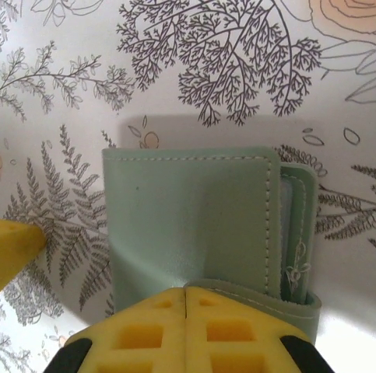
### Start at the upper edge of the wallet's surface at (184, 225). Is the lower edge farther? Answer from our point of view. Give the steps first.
Normal (right, down, forward): (-0.54, 0.14, -0.83)
Result: Yes

